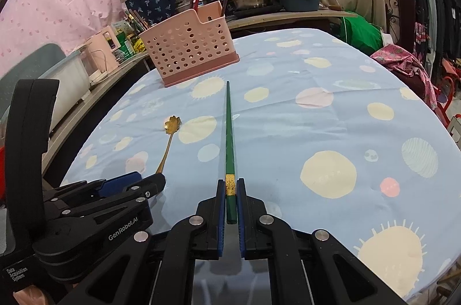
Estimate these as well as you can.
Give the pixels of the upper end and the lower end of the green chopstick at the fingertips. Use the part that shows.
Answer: (227, 81) and (232, 224)
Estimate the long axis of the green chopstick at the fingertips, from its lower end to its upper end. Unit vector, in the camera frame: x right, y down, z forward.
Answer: (-0.02, -0.65, 0.76)
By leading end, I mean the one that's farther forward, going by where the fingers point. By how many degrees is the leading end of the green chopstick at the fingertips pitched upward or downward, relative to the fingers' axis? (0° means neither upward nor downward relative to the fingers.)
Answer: Upward by 22°.
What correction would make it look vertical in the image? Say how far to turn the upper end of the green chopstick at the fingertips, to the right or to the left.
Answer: Turn it to the right by 2°.
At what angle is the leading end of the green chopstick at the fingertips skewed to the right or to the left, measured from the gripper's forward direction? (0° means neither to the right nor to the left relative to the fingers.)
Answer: To the left by 2°.
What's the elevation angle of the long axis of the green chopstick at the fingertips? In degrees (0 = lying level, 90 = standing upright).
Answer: 6°.
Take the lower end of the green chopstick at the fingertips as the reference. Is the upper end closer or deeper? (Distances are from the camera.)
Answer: Deeper.
